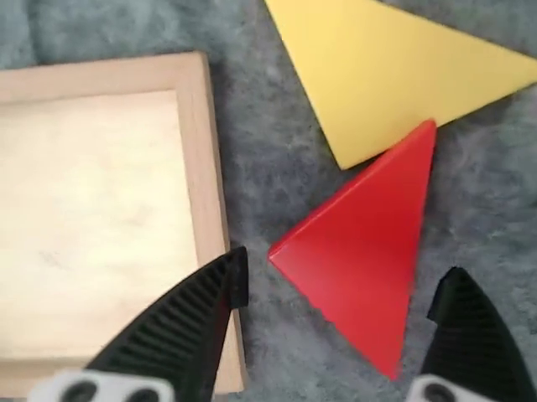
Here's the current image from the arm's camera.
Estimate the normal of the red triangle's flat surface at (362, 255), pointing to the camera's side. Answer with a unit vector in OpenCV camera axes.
(-0.03, 0.29, -0.96)

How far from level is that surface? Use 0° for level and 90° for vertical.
4°.

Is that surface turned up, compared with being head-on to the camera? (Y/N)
N

